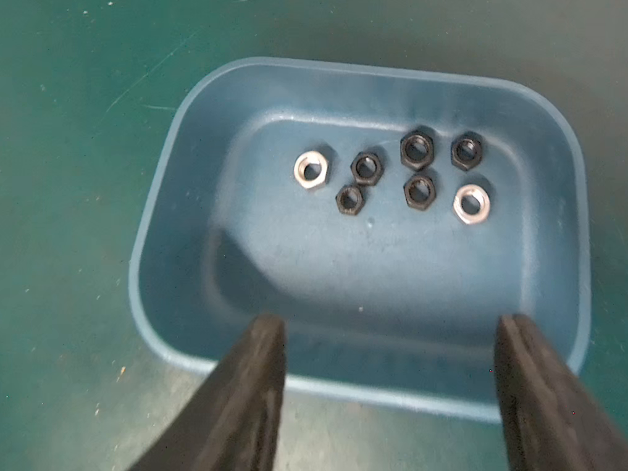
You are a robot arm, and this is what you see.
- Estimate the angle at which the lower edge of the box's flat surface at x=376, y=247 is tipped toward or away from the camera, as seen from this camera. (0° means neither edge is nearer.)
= 4° toward.
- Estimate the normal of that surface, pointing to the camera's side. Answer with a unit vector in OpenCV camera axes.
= x=-0.17, y=-0.10, z=-0.98
